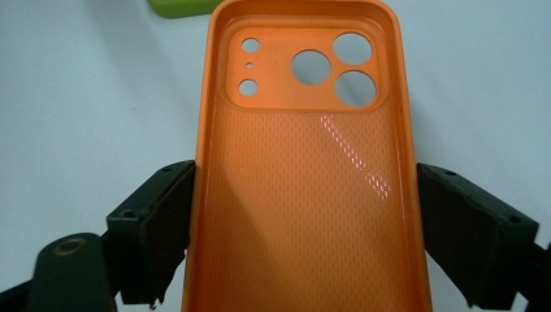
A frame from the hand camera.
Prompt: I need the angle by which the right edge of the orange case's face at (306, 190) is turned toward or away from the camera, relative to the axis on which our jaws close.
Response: 1° toward the camera

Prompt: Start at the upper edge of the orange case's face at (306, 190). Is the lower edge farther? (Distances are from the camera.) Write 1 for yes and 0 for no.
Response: 0

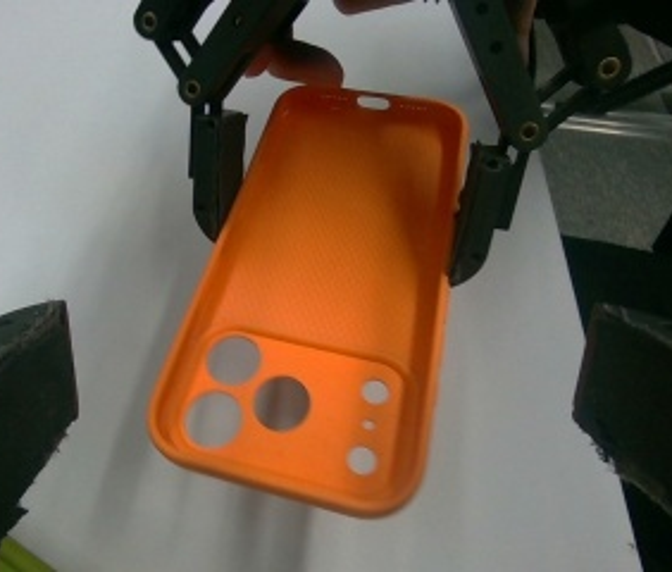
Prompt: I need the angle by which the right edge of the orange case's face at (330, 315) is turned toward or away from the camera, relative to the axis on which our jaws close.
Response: 4° toward the camera

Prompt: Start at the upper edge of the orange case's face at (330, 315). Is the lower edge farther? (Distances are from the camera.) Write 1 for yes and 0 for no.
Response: 0

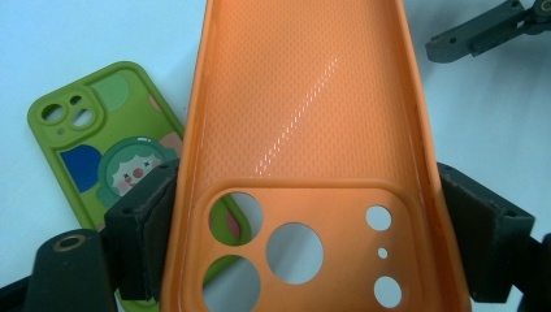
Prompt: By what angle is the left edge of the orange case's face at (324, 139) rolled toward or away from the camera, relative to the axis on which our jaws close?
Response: 0°

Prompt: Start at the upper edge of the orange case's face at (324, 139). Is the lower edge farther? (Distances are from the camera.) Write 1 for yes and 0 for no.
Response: 0

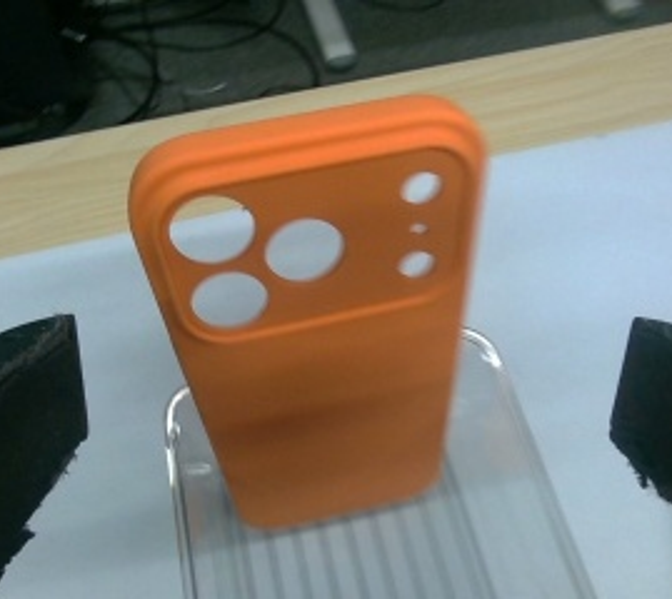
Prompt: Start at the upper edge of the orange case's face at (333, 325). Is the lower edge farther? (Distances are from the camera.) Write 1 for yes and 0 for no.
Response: 1

